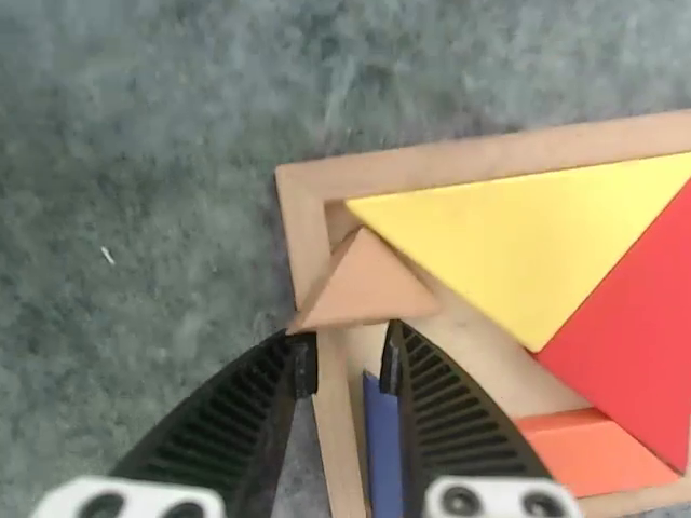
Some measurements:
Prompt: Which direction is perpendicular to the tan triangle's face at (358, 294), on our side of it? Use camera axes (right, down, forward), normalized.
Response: x=0.22, y=-0.16, z=-0.96

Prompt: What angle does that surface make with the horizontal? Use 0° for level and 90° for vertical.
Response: 24 degrees

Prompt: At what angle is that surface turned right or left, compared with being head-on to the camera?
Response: Right by 14 degrees

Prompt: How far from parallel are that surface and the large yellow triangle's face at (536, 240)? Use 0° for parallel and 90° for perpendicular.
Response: 24 degrees

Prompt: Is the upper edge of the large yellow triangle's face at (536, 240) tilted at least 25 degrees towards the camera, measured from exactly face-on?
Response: No

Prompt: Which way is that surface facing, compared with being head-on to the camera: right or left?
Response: Right

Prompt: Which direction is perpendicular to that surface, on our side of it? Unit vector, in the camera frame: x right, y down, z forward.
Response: x=0.09, y=0.24, z=-0.97

